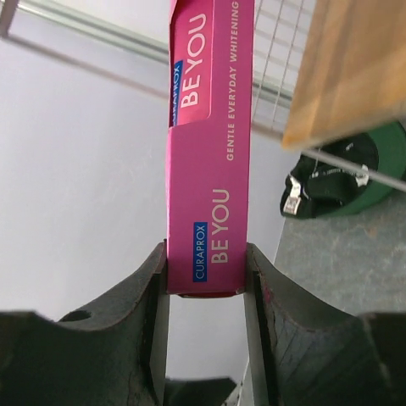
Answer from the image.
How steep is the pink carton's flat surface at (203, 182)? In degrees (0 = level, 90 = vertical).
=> 82°
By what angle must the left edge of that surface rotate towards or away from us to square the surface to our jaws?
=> Turn it 7° away from us
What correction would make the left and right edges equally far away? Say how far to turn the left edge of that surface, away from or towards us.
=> Turn it 5° away from us
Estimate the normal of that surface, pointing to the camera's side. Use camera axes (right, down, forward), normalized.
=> x=0.09, y=-0.01, z=-1.00
